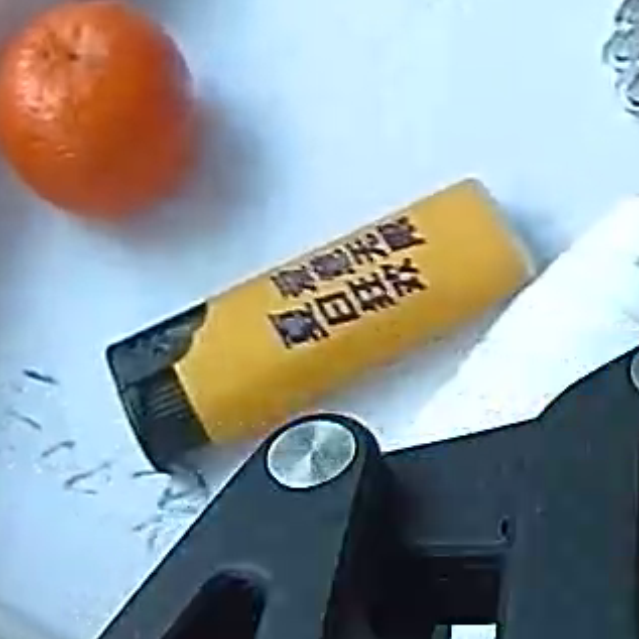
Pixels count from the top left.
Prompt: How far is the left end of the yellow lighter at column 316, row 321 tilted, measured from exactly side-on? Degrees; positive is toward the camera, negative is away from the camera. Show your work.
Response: Ends: left column 126, row 419; right column 511, row 221
Axis, right to left (right, down, forward): (-0.88, 0.46, -0.06)
Result: 3

